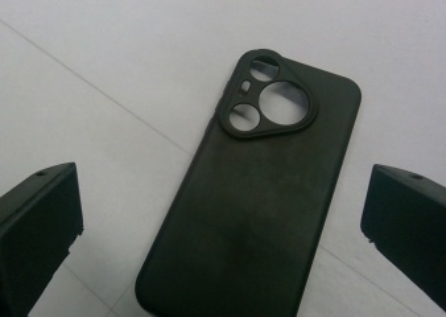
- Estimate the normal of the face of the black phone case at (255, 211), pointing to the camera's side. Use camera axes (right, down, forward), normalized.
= x=0.05, y=-0.30, z=-0.95
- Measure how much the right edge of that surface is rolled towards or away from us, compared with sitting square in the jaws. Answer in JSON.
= {"direction": "towards", "degrees": 3}
